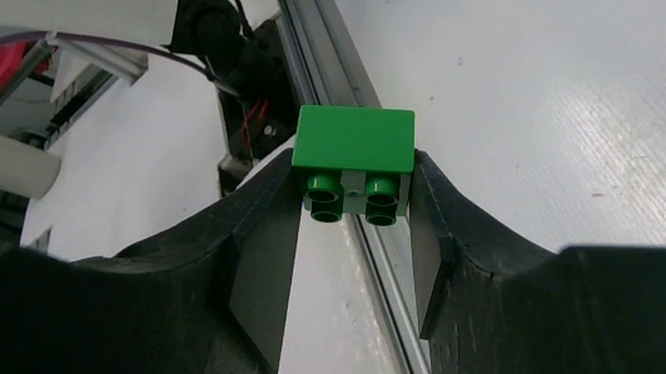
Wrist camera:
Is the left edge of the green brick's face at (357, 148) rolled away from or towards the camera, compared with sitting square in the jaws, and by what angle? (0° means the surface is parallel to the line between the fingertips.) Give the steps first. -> Normal (right, down, forward): x=-0.08, y=-0.26, z=-0.96
Line between the fingertips: x=1.00, y=0.01, z=-0.09
Result: 0°.
